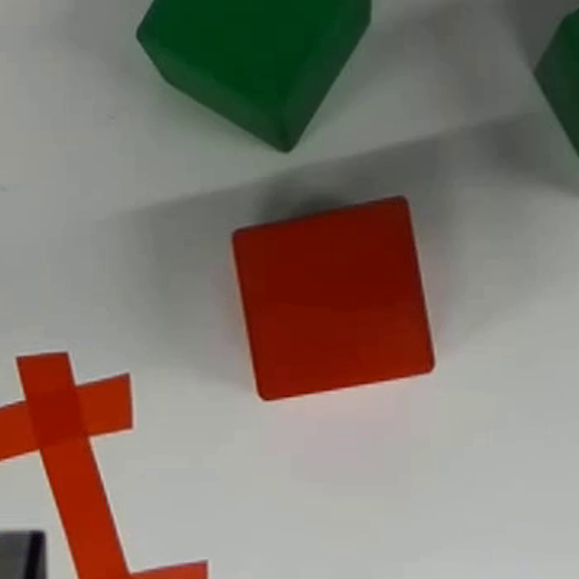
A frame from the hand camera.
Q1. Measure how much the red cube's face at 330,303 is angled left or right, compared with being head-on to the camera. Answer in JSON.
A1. {"direction": "left", "degrees": 2}

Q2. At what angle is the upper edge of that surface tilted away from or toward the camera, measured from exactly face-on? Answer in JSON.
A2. {"direction": "away", "degrees": 2}

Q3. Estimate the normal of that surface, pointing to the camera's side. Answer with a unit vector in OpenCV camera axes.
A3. (-0.07, -0.04, -1.00)

